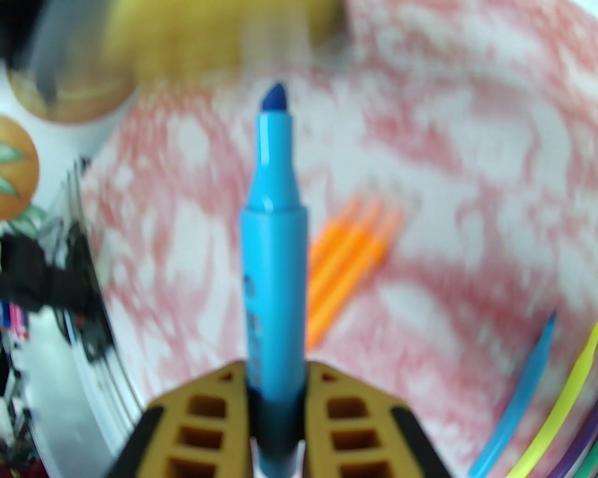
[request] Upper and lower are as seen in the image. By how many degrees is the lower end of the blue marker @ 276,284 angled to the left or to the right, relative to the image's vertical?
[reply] 0 degrees
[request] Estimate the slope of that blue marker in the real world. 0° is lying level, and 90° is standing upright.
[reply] 23 degrees
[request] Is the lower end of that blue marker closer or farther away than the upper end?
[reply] Farther away
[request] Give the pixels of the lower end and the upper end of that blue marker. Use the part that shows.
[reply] 277,477 and 276,83
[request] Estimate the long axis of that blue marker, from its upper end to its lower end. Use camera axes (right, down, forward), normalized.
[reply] [-0.01, 0.99, 0.17]
